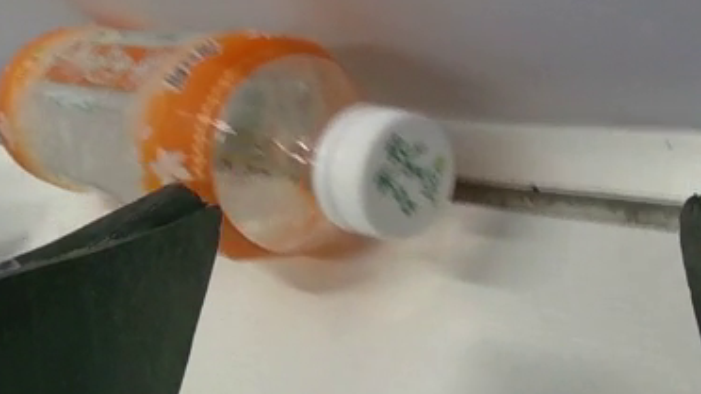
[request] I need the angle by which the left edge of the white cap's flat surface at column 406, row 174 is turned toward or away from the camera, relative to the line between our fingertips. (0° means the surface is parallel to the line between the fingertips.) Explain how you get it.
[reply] Normal (right, down, forward): (0.49, 0.22, -0.85)
Line between the fingertips: (0.99, 0.01, -0.13)
Result: 36 deg toward the camera
